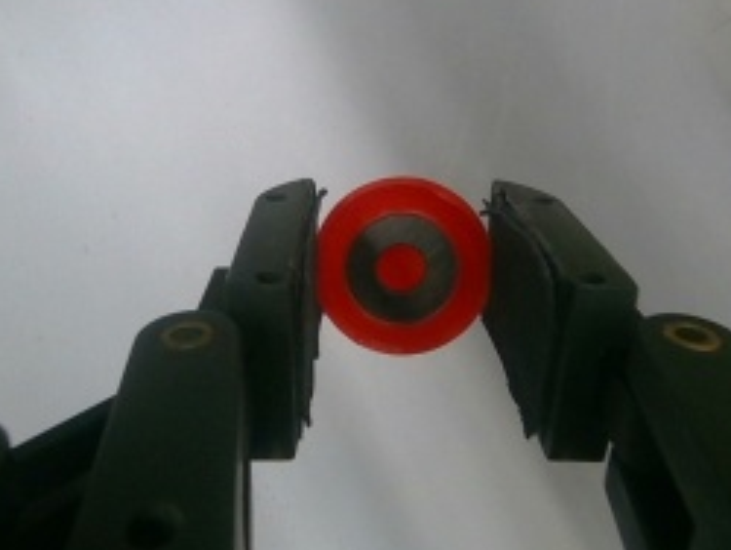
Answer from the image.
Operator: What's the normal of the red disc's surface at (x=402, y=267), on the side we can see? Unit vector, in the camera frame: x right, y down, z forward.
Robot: x=0.00, y=0.25, z=-0.97
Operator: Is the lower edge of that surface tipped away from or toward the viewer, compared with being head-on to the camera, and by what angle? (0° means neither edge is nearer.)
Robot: 14° away from the viewer.
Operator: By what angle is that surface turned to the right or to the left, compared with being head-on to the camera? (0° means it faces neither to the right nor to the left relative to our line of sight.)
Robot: 3° to the right.
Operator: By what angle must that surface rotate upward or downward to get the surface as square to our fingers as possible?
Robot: Turn it 8° downward.
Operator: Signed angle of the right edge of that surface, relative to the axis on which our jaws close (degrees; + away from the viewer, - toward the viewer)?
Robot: -1
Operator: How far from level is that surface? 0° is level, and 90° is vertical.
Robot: 16°.
